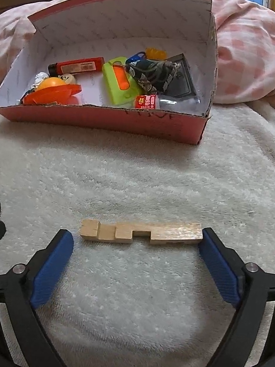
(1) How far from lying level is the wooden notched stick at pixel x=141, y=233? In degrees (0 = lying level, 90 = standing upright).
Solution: 1°
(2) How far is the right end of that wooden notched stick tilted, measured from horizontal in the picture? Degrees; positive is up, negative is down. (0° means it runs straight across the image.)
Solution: -1
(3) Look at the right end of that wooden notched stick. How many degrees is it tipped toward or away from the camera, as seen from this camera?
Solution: 4° toward
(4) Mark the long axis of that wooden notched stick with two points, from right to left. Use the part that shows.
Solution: x=202, y=232 and x=79, y=229
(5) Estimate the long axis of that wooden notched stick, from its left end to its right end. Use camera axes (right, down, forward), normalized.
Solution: [1.00, 0.01, -0.08]
